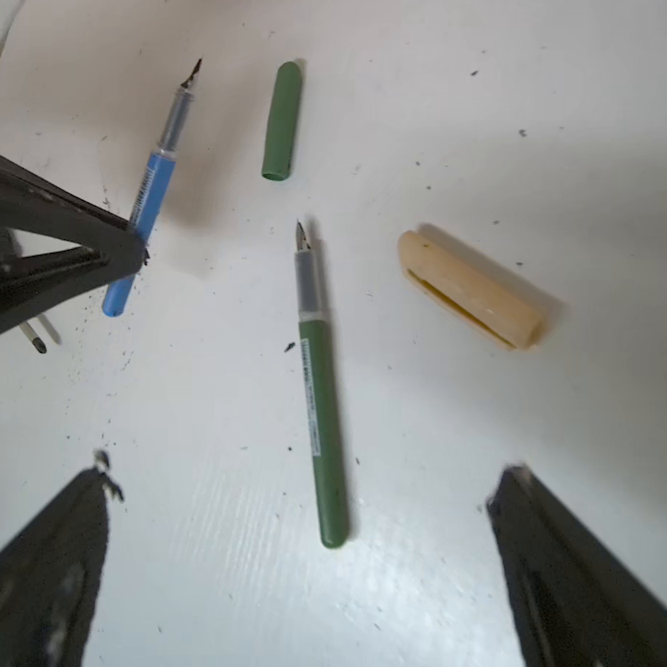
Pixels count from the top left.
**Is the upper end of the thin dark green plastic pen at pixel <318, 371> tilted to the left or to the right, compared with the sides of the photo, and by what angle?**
To the left by 6°

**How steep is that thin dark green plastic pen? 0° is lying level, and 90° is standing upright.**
0°

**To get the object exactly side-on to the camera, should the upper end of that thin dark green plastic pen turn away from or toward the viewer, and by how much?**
Turn it toward the viewer by 6°

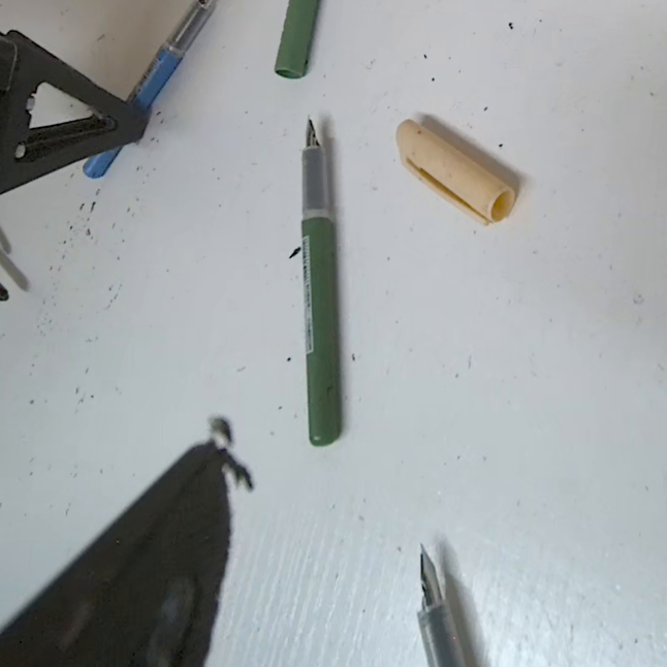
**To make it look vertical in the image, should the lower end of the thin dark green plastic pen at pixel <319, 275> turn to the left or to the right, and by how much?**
Turn it to the left by 3°

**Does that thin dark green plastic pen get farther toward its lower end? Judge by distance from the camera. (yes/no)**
No

